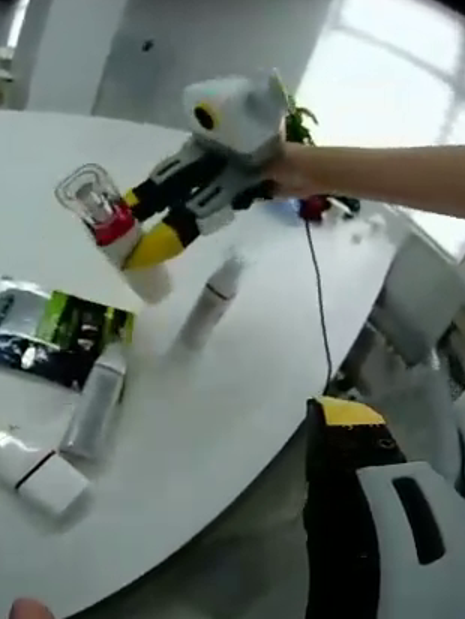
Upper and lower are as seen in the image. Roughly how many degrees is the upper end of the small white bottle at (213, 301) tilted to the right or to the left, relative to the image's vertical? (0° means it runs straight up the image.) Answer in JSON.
{"direction": "right", "degrees": 32}
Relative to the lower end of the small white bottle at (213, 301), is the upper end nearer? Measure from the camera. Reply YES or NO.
YES
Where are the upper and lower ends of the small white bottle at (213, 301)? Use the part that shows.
(240, 256) and (185, 345)
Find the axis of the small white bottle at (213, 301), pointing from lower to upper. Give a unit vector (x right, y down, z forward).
[0.47, -0.70, -0.54]
